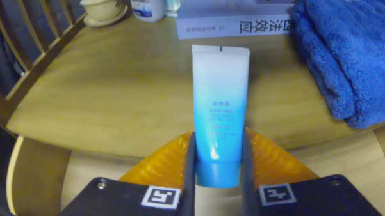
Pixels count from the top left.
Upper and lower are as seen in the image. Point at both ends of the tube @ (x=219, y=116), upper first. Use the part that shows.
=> (x=221, y=45) and (x=218, y=187)
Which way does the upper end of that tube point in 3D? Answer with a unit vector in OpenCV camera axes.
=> [0.02, -0.99, -0.15]
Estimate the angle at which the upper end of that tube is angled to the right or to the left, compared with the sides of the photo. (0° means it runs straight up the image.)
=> 1 deg right.
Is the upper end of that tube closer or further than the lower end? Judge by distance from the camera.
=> Closer.
